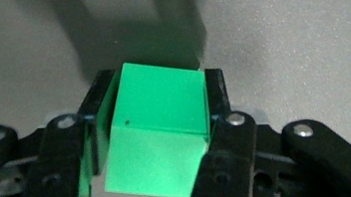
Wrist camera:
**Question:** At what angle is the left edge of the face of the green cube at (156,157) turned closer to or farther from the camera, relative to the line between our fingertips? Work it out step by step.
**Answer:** Normal (right, down, forward): [-0.03, 0.61, -0.79]
Line between the fingertips: [1.00, -0.01, -0.03]
Result: 1 degree farther

